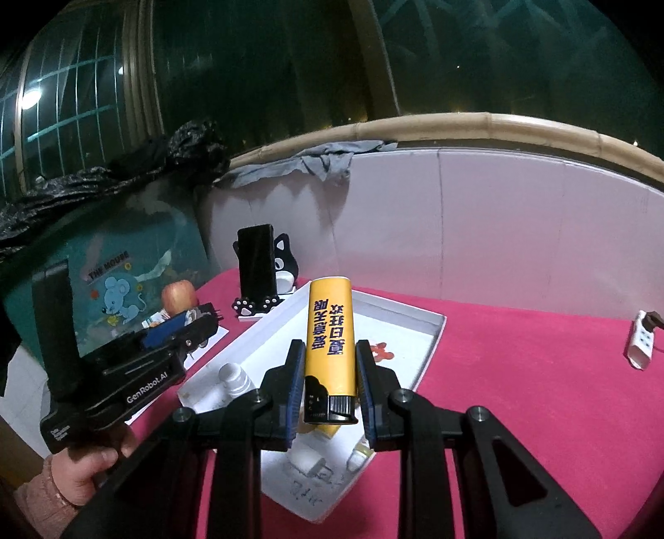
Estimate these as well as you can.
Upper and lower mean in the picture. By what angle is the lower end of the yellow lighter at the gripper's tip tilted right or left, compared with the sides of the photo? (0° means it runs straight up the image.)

1° left

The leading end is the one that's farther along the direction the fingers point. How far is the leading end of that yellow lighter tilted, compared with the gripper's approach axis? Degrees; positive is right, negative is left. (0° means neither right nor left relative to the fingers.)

2

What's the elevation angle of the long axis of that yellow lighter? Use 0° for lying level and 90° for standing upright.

15°

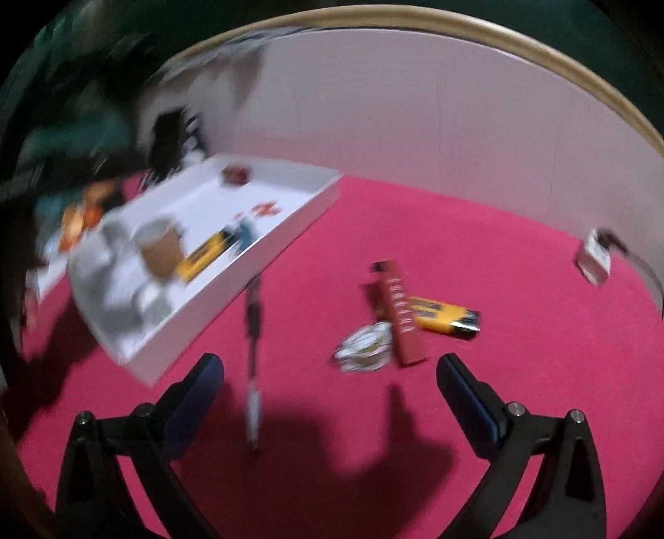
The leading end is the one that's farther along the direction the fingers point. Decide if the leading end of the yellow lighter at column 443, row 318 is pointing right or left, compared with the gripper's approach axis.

left

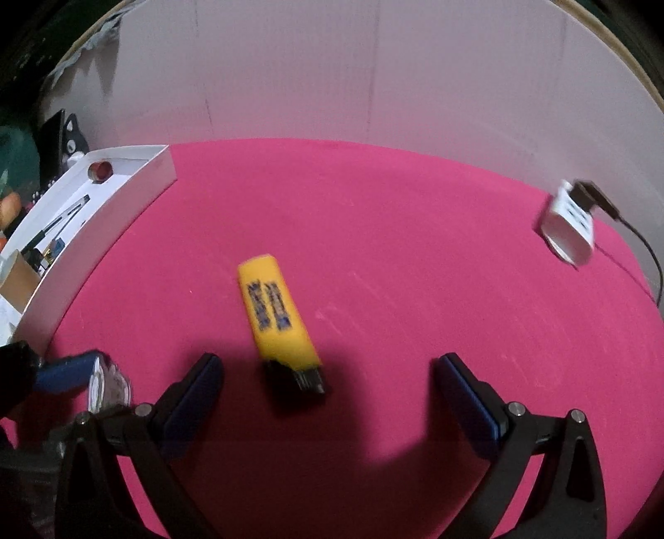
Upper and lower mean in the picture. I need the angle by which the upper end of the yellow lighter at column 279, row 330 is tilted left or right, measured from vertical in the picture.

21° left

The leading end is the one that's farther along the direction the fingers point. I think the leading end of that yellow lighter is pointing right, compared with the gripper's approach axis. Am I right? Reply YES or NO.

NO

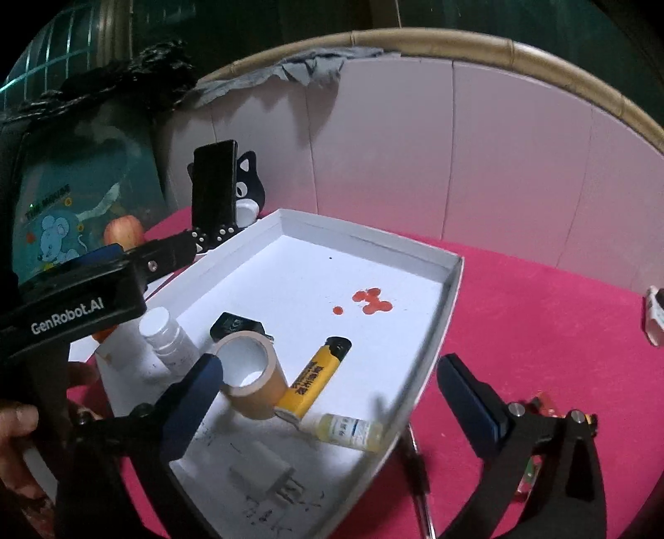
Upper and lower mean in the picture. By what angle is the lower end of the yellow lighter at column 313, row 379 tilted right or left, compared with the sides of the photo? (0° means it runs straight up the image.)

36° left

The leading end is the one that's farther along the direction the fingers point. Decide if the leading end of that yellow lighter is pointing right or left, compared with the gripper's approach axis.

right

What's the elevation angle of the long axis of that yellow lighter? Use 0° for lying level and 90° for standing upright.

8°

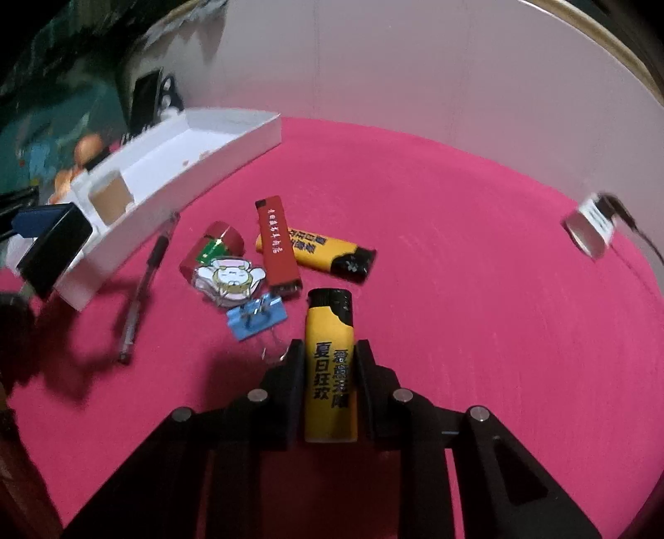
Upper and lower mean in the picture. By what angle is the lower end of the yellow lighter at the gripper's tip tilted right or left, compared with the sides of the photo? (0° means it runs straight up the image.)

3° right

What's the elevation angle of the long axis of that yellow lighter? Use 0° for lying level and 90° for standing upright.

2°

